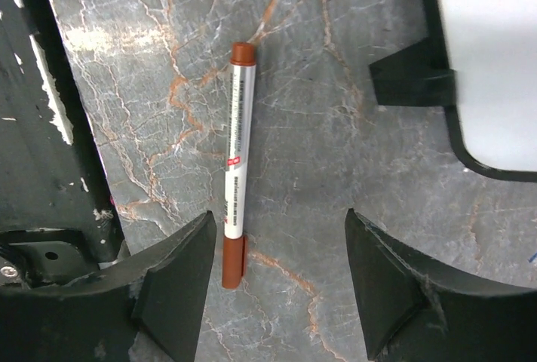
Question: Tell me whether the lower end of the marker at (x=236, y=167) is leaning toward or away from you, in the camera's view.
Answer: Away.

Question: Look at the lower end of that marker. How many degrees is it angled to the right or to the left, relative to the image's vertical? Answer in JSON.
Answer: {"direction": "left", "degrees": 2}

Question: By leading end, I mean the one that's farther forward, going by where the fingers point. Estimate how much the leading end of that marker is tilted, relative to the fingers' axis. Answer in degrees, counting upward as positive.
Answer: 73

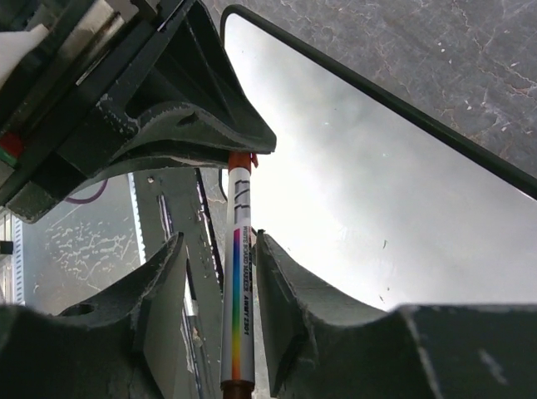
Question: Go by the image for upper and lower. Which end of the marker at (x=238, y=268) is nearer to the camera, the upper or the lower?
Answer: Lower.

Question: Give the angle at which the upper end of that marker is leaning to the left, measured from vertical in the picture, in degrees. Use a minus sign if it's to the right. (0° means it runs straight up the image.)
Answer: -1

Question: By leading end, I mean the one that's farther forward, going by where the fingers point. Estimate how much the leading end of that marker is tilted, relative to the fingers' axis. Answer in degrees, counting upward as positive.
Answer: -4

